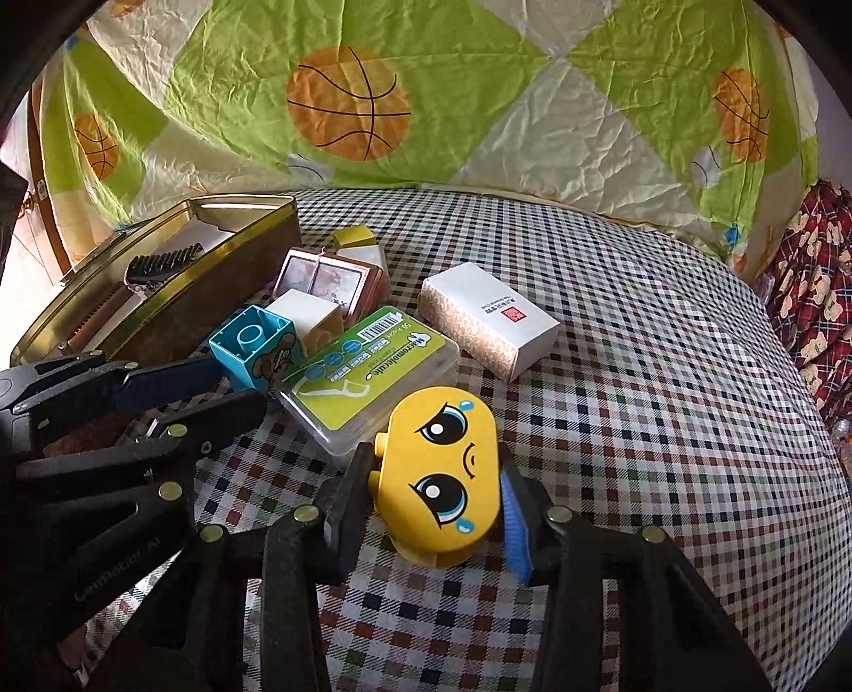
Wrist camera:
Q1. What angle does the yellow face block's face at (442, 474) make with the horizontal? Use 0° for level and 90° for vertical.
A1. 3 deg

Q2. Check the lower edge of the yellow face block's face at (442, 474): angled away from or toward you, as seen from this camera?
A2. toward

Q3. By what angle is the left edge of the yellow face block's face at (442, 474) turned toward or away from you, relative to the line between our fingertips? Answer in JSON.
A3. {"direction": "none", "degrees": 0}

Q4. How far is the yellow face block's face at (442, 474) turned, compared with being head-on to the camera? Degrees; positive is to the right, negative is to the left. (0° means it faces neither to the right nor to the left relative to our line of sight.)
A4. 2

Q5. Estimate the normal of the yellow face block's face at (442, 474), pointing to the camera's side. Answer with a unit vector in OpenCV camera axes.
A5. [0.00, -0.73, -0.68]

